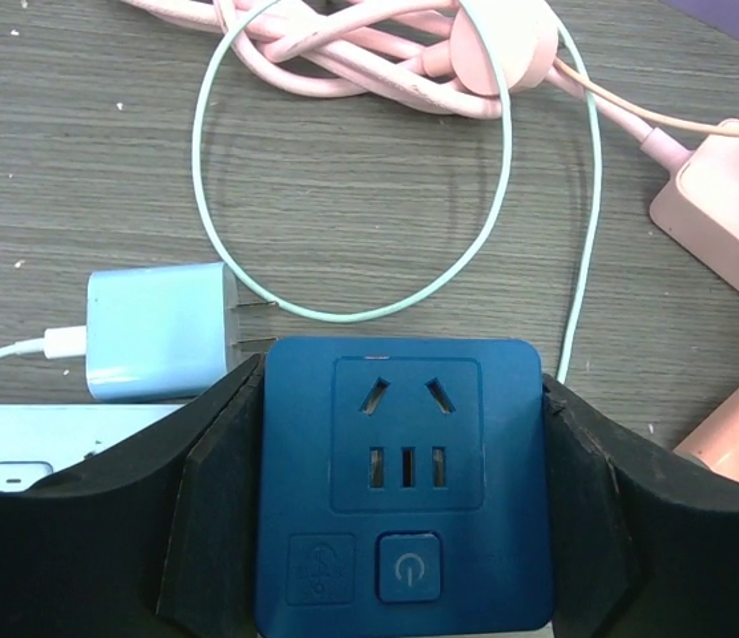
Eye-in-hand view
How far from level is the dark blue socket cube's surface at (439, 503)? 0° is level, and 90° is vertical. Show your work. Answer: Normal (right, down, forward): [0.02, -0.30, -0.95]
Up: [-0.01, -0.27, -0.96]
Result: 2 degrees.
